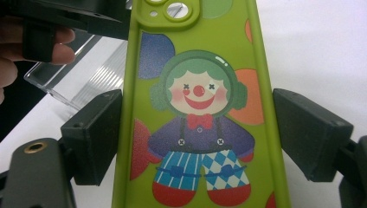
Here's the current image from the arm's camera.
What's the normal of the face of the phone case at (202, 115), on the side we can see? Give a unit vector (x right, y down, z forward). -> x=-0.03, y=-0.25, z=-0.97
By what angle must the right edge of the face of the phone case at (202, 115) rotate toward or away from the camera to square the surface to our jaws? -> turn it 2 degrees away from the camera
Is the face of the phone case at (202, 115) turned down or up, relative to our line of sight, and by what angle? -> 11 degrees up
